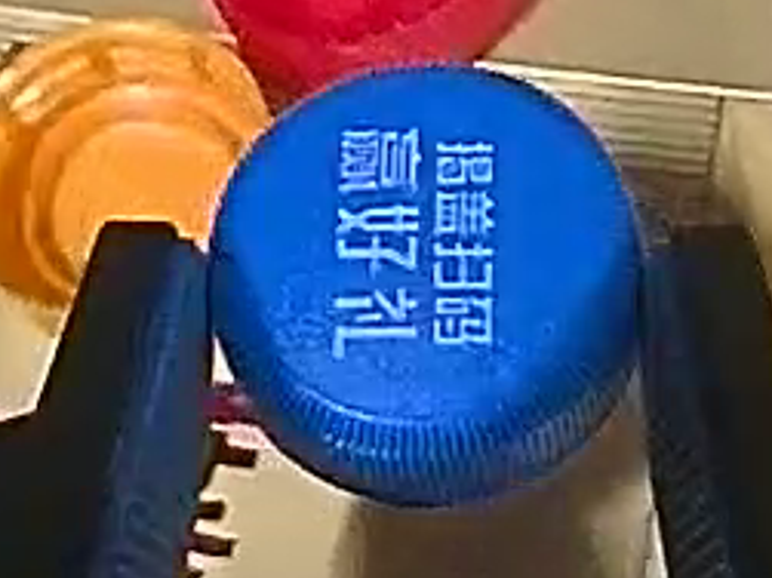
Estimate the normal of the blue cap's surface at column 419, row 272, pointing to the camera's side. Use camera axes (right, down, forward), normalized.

(-0.08, -0.41, -0.91)

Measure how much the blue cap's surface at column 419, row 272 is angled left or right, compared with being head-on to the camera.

Left by 4 degrees

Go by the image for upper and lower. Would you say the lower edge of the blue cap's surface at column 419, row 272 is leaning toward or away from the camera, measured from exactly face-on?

Toward

